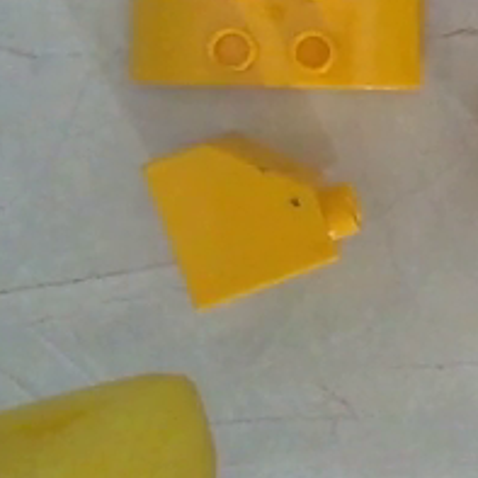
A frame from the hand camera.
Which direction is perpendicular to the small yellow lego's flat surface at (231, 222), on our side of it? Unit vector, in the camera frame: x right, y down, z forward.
x=-0.12, y=0.16, z=-0.98
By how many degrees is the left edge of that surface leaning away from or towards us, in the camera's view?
Away from us by 7°.
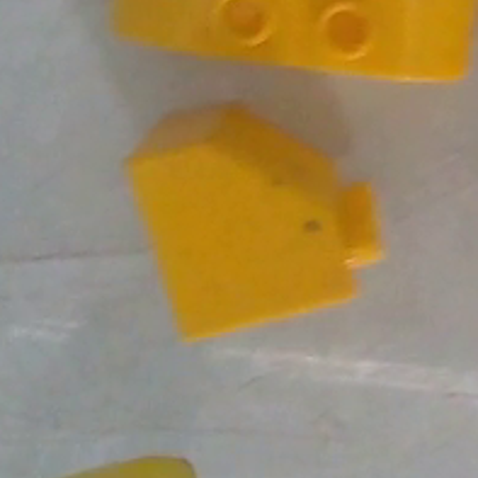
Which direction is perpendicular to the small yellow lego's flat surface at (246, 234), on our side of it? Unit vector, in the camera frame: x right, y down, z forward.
x=-0.08, y=0.33, z=-0.94
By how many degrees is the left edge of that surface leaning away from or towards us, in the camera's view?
Away from us by 5°.
